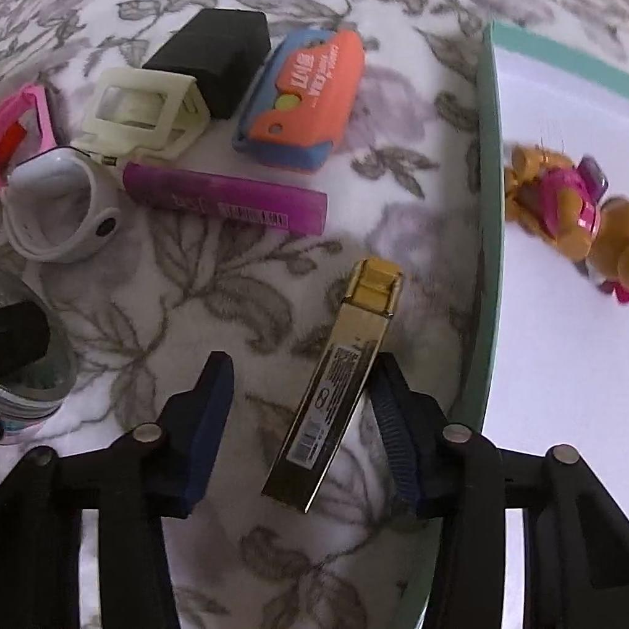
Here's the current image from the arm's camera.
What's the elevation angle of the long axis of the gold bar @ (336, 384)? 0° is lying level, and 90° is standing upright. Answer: 3 degrees
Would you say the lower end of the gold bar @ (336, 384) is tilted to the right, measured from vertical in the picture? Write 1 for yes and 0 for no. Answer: 0
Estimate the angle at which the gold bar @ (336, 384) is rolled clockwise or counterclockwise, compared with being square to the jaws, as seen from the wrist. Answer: 25 degrees clockwise
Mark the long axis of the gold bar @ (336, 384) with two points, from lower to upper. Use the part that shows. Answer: (282, 505) and (384, 260)
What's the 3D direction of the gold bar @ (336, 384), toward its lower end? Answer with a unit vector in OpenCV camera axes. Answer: [-0.37, 0.92, -0.10]
